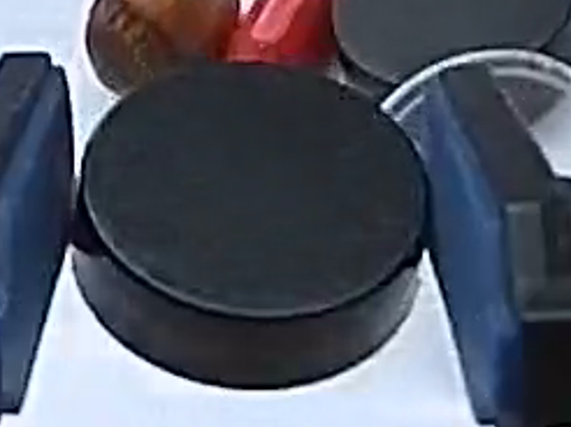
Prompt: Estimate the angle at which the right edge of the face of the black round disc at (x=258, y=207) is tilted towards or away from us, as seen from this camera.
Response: 5° towards.

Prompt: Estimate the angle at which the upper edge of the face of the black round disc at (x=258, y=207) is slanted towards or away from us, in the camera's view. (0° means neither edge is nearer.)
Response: 38° away.

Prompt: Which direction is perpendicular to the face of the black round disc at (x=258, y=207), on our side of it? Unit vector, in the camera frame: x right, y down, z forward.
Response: [-0.06, -0.61, -0.79]

